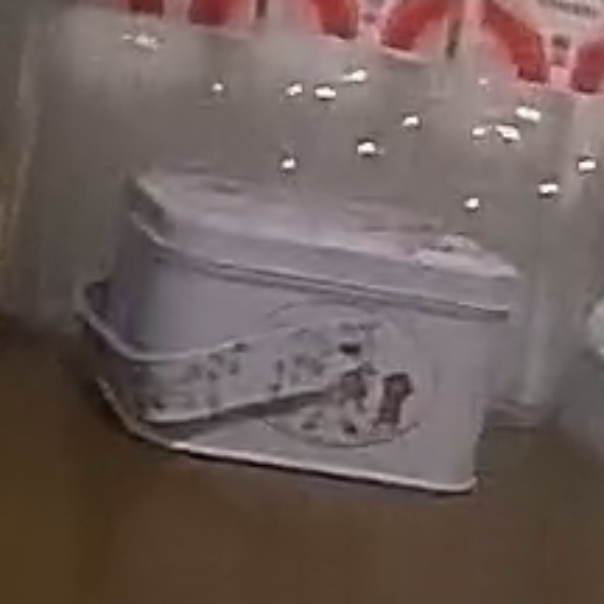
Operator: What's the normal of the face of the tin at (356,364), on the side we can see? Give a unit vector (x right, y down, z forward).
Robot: x=0.33, y=0.20, z=-0.92
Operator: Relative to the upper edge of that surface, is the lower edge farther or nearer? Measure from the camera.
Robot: farther
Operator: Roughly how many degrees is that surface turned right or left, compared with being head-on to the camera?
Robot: right by 21 deg
